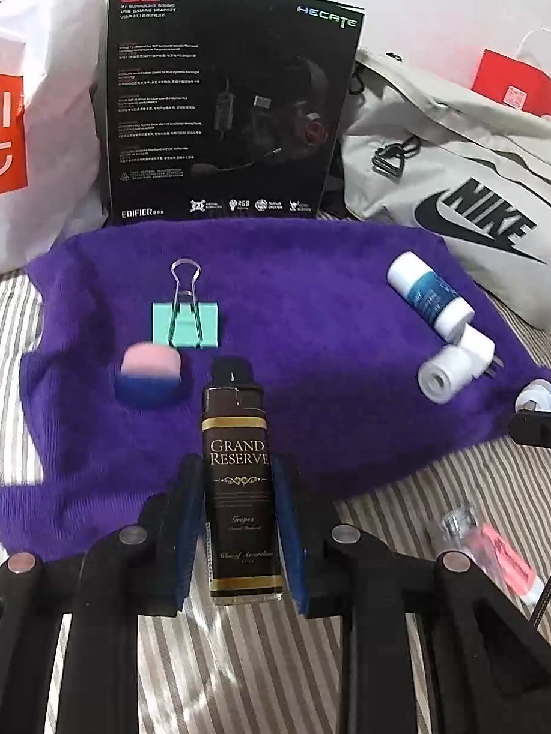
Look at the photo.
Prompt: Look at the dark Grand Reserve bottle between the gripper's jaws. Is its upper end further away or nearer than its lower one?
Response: further away

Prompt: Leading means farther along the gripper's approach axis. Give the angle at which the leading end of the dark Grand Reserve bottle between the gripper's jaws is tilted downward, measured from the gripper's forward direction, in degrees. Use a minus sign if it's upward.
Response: -44

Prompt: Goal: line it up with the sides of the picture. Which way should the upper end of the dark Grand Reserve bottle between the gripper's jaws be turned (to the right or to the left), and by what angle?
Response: turn it to the right by 4 deg

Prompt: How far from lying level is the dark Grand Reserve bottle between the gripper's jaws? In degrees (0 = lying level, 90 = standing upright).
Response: 5 deg

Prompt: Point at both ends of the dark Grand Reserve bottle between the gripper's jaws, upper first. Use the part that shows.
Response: (x=228, y=357) and (x=246, y=603)

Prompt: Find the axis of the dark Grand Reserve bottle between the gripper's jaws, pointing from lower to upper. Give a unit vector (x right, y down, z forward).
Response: x=-0.12, y=-0.85, z=0.51

